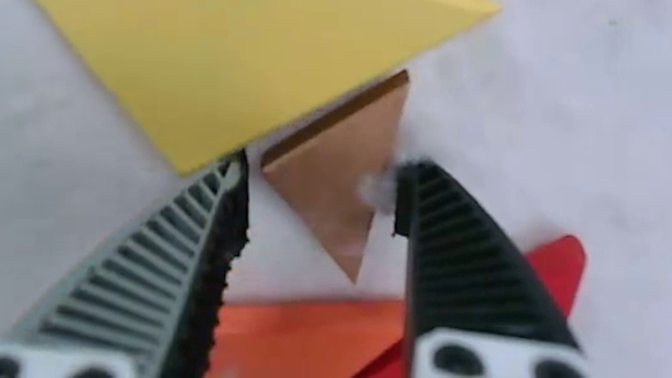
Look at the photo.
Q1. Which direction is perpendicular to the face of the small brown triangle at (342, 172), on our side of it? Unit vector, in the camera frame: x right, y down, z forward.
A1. [0.16, 0.60, -0.79]

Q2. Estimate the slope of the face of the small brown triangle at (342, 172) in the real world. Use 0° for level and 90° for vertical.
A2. 8 deg

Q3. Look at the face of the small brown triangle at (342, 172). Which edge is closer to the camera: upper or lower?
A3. The upper edge

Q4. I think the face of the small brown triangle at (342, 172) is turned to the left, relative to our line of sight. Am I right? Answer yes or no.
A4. No

